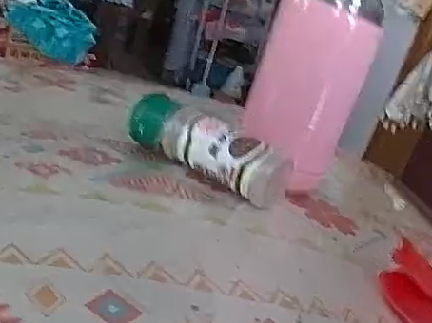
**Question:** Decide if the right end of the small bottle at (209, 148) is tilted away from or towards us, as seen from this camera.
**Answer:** towards

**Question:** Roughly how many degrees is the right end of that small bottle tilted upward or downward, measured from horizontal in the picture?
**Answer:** 27 degrees down

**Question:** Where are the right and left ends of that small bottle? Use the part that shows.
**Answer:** (285, 190) and (132, 111)

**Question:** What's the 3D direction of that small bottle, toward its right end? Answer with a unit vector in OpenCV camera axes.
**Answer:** [0.81, 0.44, -0.39]

